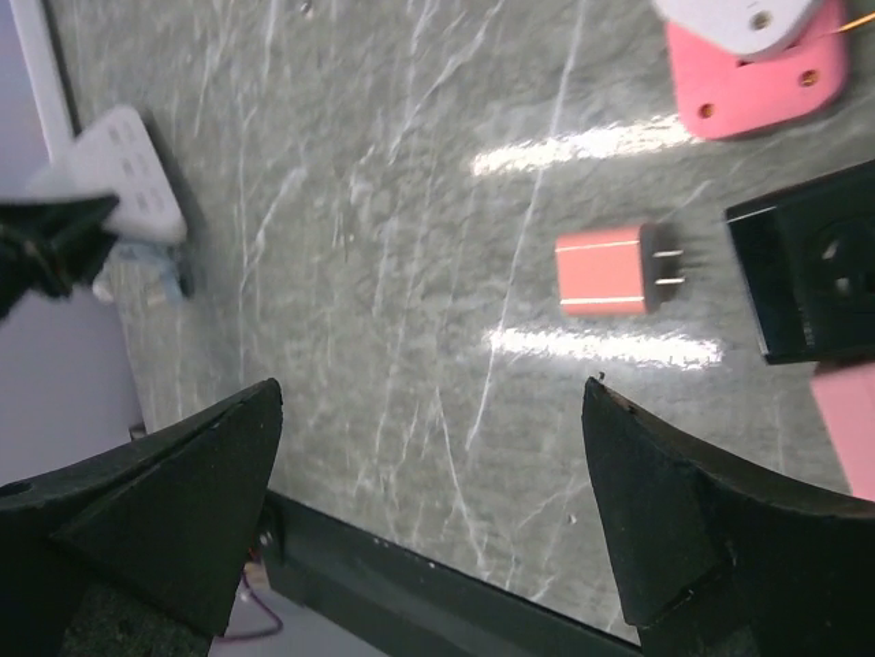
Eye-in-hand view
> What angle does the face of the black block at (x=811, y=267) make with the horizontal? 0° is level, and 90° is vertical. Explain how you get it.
Normal (right, down, forward): x=-0.67, y=0.24, z=-0.70
Up: x=-0.64, y=0.22, z=-0.73
Result: 3 degrees.
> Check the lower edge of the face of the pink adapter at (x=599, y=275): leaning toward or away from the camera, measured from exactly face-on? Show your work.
Normal (right, down, forward): x=-0.65, y=0.21, z=-0.73
Result: Away from the camera.
